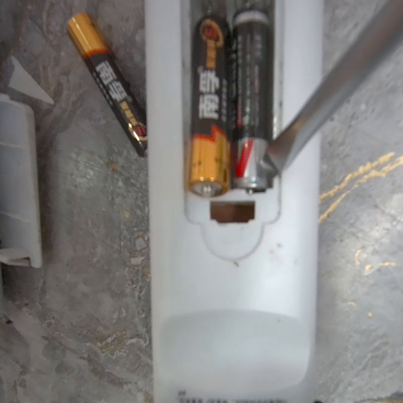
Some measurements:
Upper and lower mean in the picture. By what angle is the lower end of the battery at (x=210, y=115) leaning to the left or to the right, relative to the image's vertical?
1° left.
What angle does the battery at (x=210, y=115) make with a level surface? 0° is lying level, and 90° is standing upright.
18°.
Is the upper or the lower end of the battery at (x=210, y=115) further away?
Upper.
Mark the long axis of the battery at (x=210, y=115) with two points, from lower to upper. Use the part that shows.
(x=208, y=197) and (x=212, y=13)
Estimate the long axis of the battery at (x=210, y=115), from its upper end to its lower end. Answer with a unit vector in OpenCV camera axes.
[-0.03, 0.98, -0.21]
